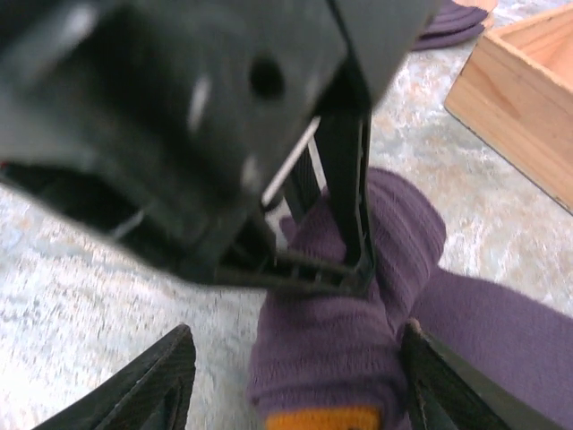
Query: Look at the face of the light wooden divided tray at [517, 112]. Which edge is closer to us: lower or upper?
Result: upper
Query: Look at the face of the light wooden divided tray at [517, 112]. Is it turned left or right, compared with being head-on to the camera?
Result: left
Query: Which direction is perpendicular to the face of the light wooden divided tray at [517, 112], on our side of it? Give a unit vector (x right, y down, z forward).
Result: (-0.83, 0.42, -0.37)
